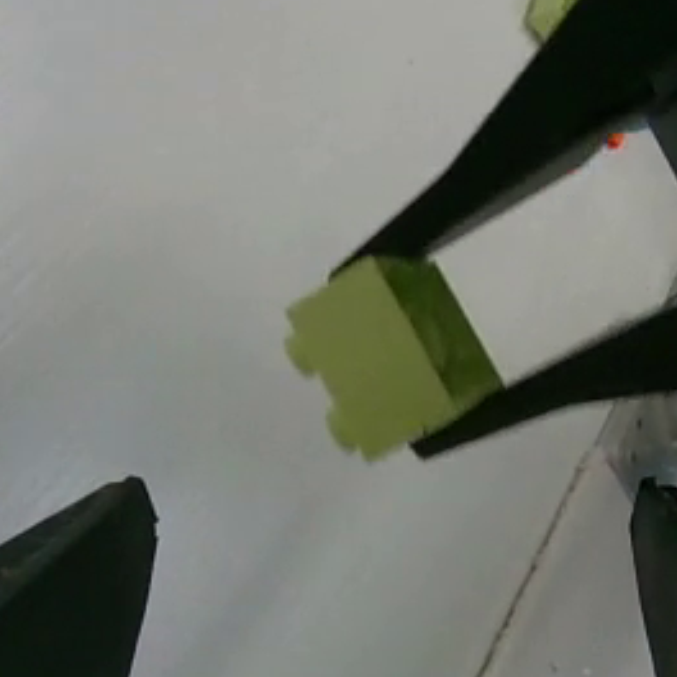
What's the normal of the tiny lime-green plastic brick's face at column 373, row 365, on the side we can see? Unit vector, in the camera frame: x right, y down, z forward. x=-0.33, y=0.10, z=-0.94
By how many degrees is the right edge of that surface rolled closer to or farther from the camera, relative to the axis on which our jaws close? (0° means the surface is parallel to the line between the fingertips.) 14° closer
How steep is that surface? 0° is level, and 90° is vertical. 67°
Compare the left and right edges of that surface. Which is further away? Left
